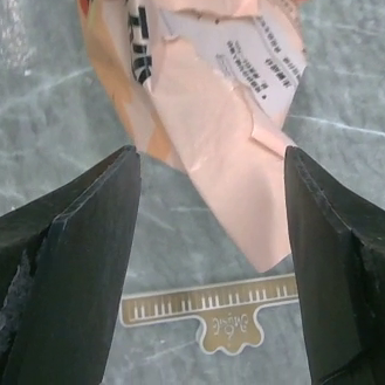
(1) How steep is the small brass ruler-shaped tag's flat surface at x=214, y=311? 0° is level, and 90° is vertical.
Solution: 1°.
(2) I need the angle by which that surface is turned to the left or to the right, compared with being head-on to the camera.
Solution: 10° right.
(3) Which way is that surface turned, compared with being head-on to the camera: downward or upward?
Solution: Down.
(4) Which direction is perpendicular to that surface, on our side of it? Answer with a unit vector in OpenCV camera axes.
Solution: [0.12, 0.19, -0.97]
